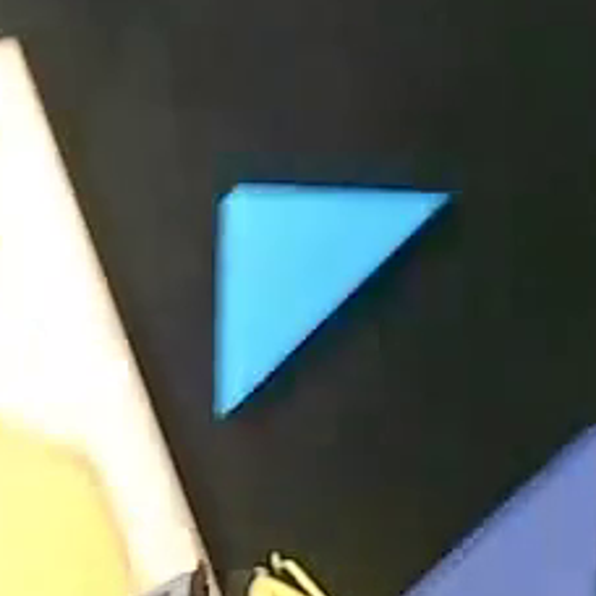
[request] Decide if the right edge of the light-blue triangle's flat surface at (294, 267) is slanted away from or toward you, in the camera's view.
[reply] Away from me.
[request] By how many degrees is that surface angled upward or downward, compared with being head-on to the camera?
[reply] 4 degrees upward.
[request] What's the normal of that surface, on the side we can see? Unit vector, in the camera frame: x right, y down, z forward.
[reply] (0.20, -0.05, -0.98)
